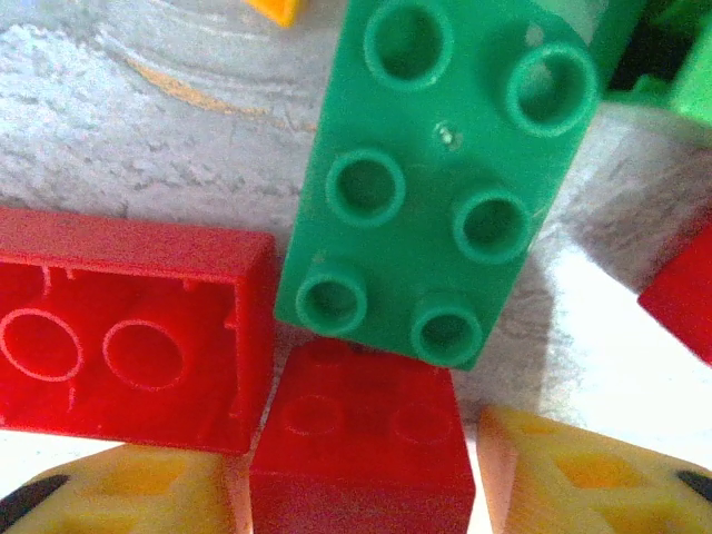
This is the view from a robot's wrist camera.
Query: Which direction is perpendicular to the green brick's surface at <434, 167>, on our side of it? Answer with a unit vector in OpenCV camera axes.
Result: x=-0.07, y=0.39, z=-0.92
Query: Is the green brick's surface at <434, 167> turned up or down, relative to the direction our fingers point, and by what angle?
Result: 2° up
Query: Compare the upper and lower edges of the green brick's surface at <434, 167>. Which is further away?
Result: lower
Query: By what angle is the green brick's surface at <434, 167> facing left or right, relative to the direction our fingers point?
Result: 3° left
